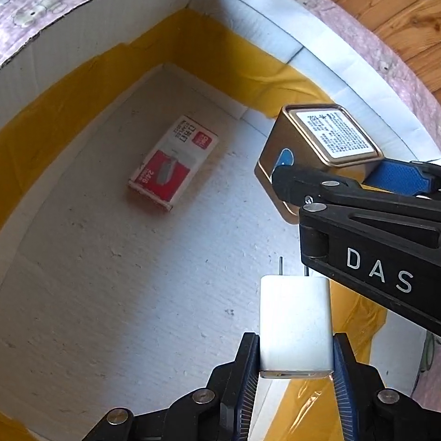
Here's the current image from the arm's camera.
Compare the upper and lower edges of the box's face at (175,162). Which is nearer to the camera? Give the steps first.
Normal (right, down, forward): [0.35, -0.25, -0.90]
Result: Lower
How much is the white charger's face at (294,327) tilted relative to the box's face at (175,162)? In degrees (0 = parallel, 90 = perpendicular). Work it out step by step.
Normal (right, down, forward): [-0.19, -0.60, -0.78]
Other normal: [0.35, -0.25, -0.90]
Result: 38°
